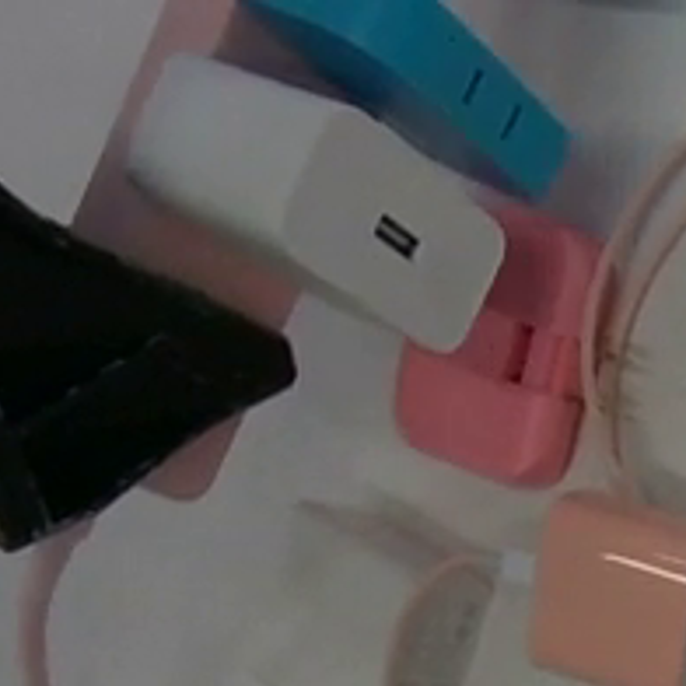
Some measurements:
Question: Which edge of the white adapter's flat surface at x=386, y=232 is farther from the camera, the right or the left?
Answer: right

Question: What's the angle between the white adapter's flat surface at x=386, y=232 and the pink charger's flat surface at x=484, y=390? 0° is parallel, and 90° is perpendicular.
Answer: 83 deg

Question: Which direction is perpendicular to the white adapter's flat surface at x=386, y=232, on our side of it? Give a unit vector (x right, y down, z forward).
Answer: [0.51, 0.24, -0.83]

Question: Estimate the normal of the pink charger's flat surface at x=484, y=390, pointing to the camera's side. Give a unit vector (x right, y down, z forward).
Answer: [-0.75, -0.13, -0.65]

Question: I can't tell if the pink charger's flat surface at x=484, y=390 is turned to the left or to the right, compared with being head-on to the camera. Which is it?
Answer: left

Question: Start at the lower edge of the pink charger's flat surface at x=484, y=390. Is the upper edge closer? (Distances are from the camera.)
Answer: no

